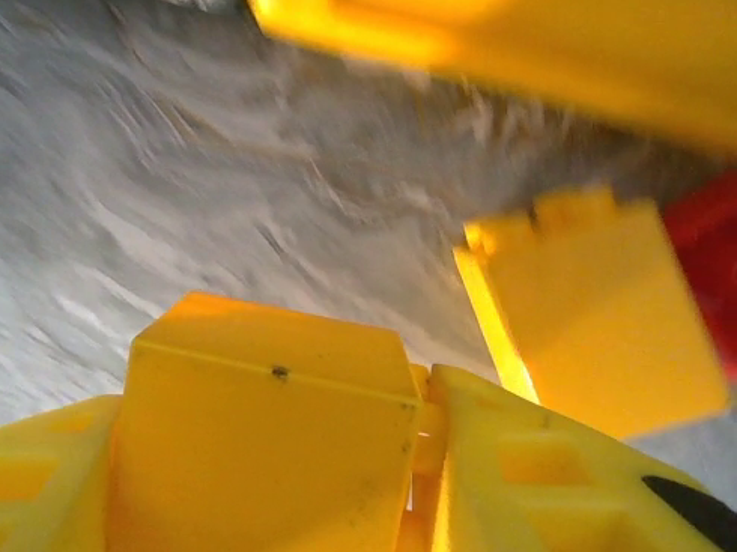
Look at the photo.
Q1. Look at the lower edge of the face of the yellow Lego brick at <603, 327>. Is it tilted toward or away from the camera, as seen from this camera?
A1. away

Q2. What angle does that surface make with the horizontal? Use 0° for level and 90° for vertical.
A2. 0°

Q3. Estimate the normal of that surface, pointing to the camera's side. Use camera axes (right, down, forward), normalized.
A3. [0.04, 0.11, -0.99]

